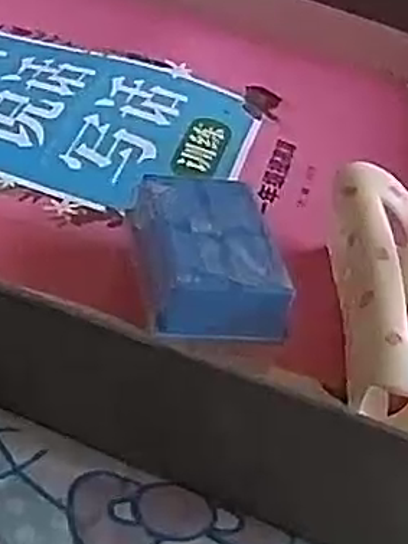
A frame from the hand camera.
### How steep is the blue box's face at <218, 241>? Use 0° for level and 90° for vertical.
2°

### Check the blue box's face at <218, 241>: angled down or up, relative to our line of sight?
Up

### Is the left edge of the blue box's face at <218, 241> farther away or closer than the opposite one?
Closer

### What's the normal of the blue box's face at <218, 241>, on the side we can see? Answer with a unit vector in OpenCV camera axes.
x=0.25, y=-0.74, z=-0.63

